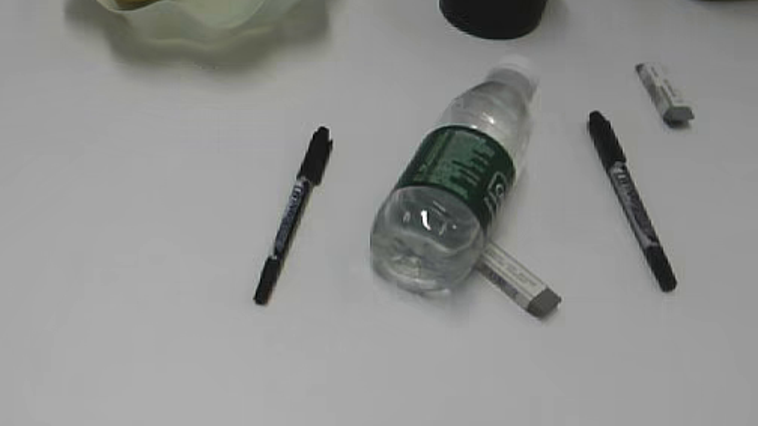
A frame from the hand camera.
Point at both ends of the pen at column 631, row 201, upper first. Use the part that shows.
column 592, row 112 and column 670, row 291

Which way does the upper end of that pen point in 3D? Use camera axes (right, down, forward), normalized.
x=-0.15, y=-0.77, z=0.62

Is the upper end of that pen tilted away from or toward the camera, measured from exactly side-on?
Away from the camera.

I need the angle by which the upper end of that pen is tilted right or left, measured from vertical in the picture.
Left by 23°.

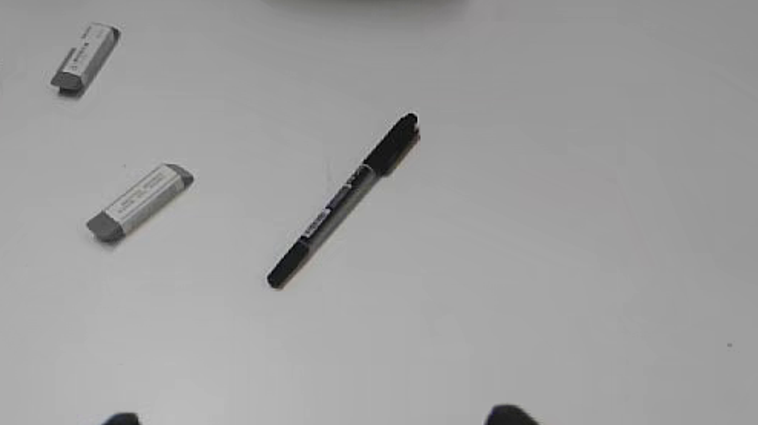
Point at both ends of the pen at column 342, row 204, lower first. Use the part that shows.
column 271, row 286 and column 417, row 117

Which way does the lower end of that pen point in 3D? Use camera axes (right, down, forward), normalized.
x=-0.55, y=0.65, z=-0.52

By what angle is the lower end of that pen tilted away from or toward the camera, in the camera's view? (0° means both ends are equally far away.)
Toward the camera by 31°.

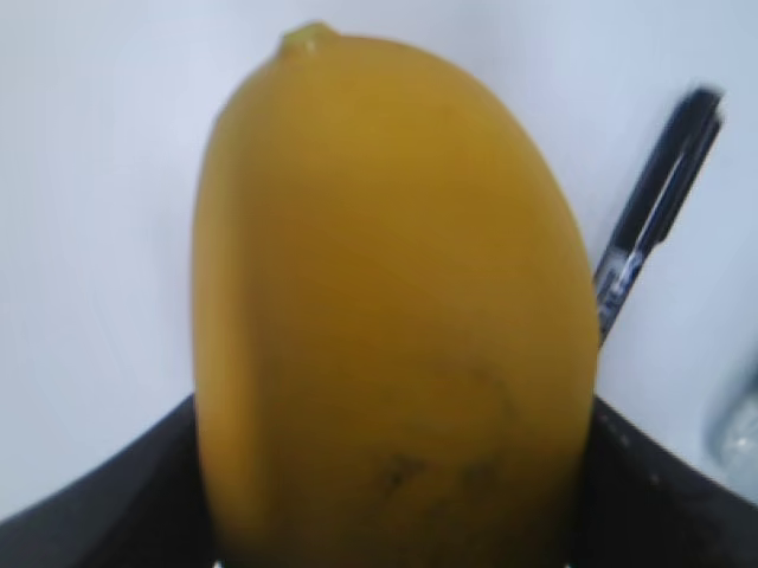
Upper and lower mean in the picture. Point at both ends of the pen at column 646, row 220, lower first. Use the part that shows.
column 587, row 337 and column 711, row 89

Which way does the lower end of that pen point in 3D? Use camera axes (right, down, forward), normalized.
x=-0.37, y=0.90, z=0.23

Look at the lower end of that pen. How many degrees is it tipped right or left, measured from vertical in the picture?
Left by 26°.

